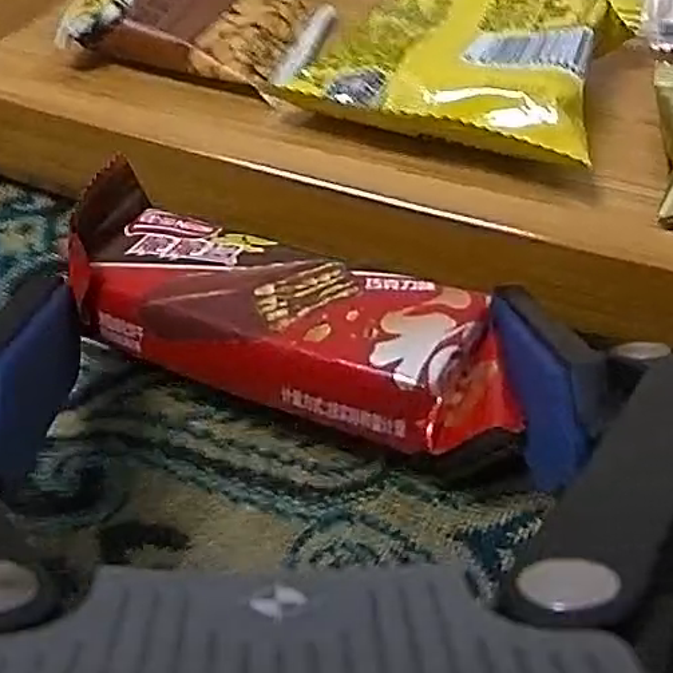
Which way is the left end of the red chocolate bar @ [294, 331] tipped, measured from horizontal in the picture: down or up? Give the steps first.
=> Ends: left [61, 246]; right [529, 406]
Result: Up.
